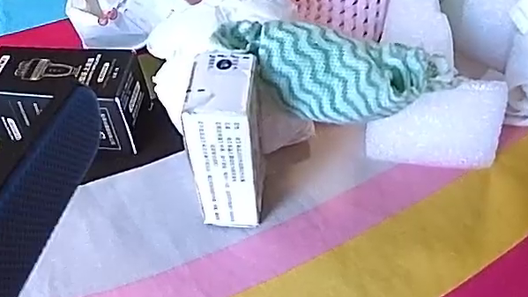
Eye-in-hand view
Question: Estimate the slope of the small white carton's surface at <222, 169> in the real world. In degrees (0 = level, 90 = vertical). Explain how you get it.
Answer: Normal (right, down, forward): x=-0.05, y=0.77, z=-0.64
Up: x=-0.08, y=-0.67, z=-0.74
Result: 88°

